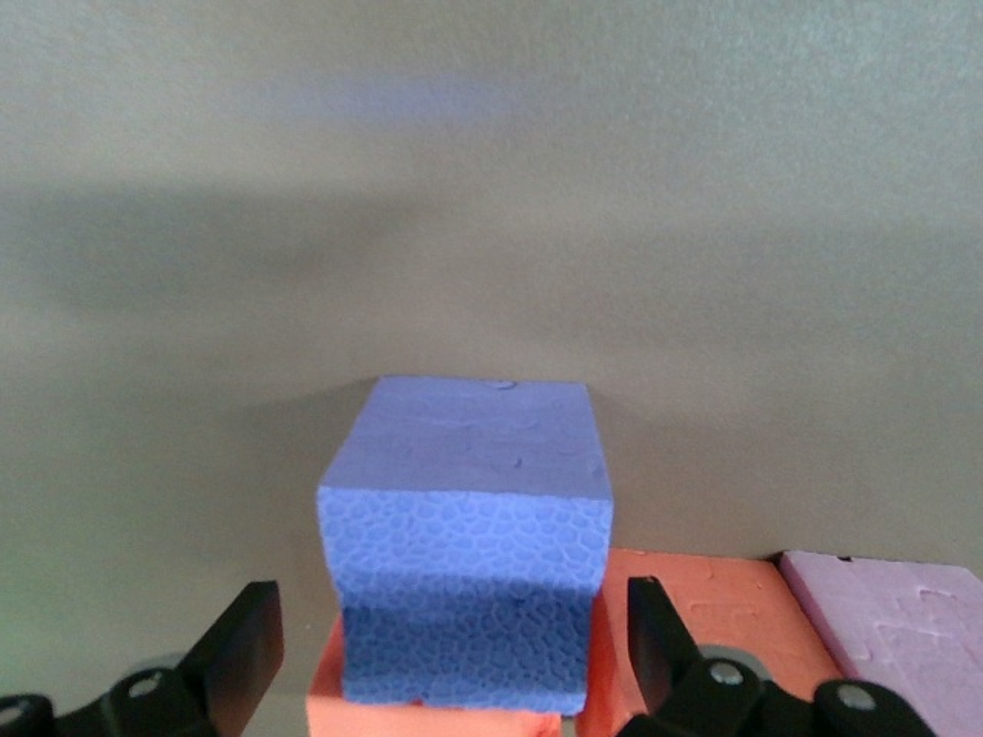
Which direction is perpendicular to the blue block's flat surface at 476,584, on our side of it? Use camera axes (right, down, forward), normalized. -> [-0.05, 0.34, -0.94]
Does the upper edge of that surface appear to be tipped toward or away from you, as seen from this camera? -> Toward
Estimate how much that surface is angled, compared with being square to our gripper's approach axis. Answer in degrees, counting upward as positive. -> -14
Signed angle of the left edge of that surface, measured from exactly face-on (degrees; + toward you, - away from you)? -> -5
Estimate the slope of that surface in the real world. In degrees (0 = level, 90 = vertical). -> 2 deg
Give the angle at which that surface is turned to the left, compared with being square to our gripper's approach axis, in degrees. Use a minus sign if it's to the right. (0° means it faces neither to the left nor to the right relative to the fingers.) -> 3
